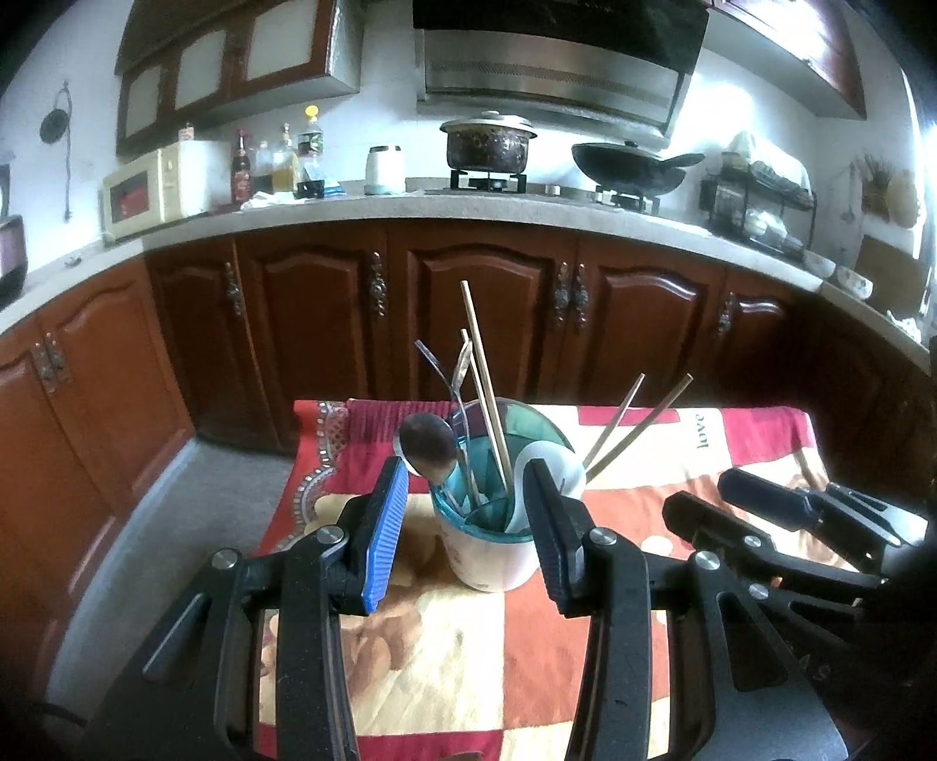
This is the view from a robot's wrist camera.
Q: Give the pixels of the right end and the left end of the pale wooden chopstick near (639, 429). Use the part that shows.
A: (691, 375) and (584, 480)
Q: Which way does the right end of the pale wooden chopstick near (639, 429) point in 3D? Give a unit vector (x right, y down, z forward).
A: (0.61, -0.71, -0.35)
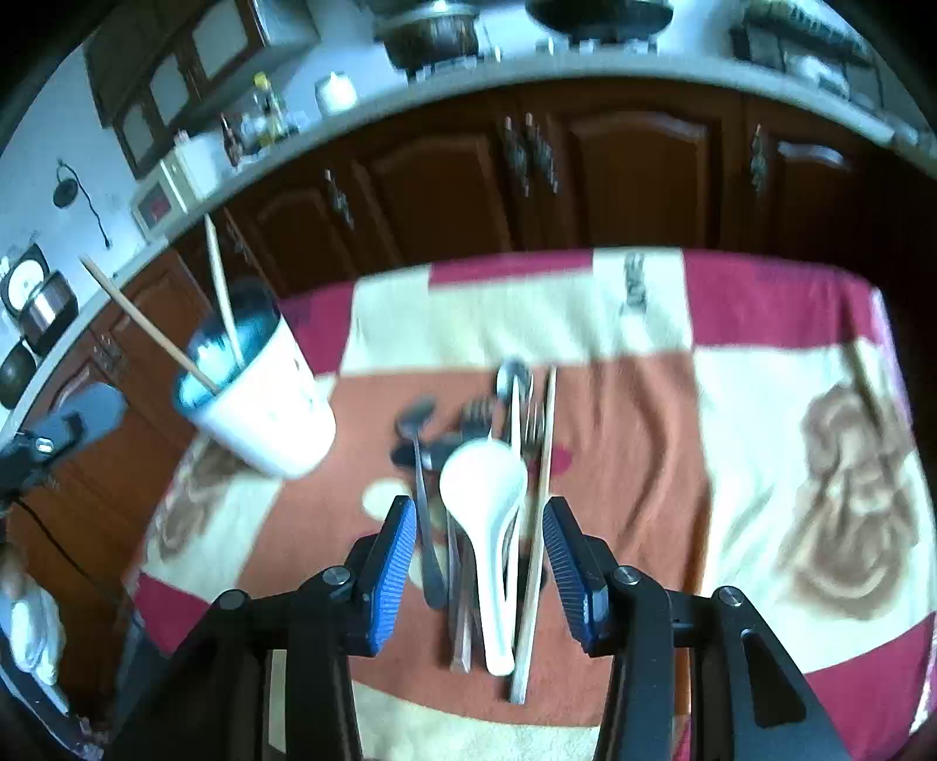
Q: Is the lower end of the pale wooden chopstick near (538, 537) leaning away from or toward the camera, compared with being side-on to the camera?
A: toward
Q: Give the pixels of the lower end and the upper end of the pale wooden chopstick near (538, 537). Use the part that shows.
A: (513, 703) and (551, 367)
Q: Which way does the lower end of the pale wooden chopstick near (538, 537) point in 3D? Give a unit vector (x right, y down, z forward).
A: (-0.18, 0.71, -0.67)
